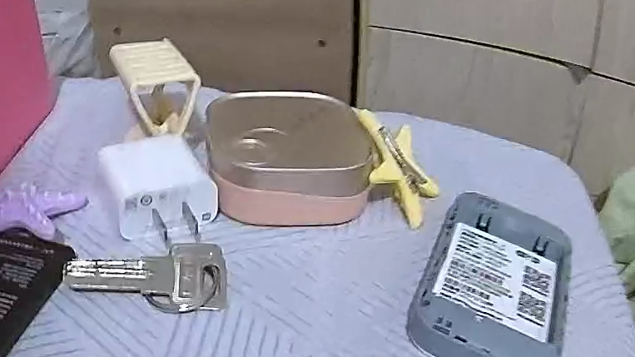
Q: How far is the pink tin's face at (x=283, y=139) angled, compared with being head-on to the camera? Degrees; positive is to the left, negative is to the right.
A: -6
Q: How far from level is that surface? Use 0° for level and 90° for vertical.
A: 7°.
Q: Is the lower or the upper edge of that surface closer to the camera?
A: Lower.
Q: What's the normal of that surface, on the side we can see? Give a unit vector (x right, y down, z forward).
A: [0.11, -0.80, -0.59]
